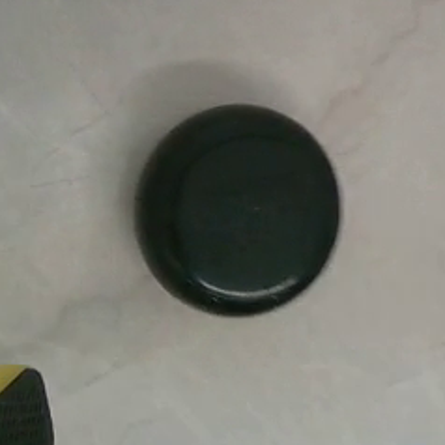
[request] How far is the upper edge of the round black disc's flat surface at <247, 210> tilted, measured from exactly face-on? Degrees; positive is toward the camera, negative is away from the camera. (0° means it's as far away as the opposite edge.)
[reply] 2
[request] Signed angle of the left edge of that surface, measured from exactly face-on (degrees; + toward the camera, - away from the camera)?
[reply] 19
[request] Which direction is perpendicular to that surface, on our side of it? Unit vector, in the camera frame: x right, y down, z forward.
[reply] [0.29, 0.04, -0.96]
